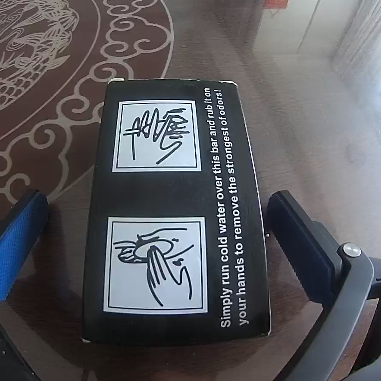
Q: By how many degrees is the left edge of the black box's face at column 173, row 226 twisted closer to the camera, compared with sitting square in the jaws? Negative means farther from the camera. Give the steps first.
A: Normal (right, down, forward): x=0.10, y=-0.35, z=-0.93
Line between the fingertips: x=0.99, y=-0.02, z=0.14
Result: -1
